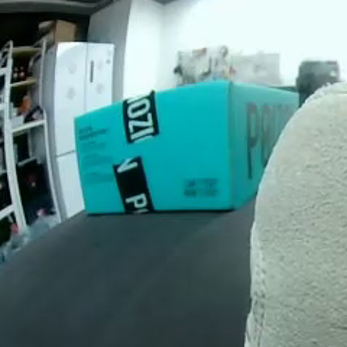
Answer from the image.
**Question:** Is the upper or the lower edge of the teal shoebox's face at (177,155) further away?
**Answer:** The lower edge.

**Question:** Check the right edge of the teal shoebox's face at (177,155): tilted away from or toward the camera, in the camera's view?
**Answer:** Toward the camera.

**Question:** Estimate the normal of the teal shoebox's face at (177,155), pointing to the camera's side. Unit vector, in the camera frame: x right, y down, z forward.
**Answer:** (-0.52, 0.23, -0.82)

